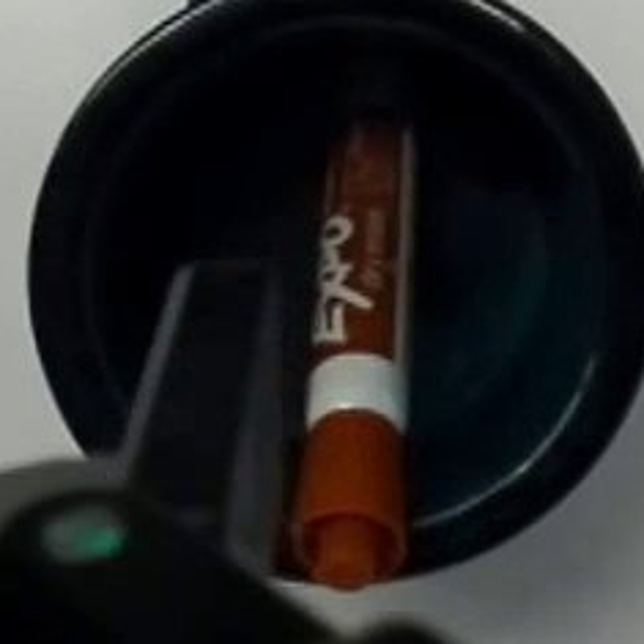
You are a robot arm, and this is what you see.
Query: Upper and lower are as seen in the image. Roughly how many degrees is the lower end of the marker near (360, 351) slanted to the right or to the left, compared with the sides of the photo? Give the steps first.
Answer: Ends: lower (345, 590); upper (374, 119)
Result: To the left by 4 deg
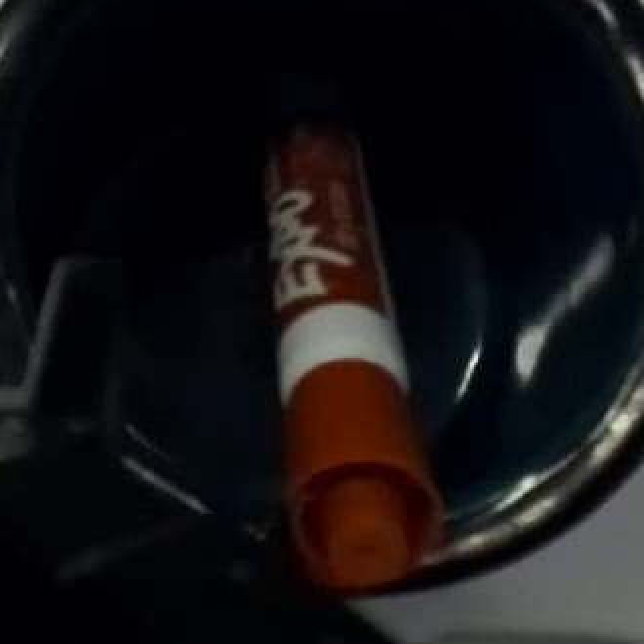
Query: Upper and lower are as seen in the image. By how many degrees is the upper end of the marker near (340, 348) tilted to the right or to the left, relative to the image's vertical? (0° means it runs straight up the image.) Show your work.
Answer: Ends: upper (305, 118); lower (376, 588)
Result: To the left by 9 deg
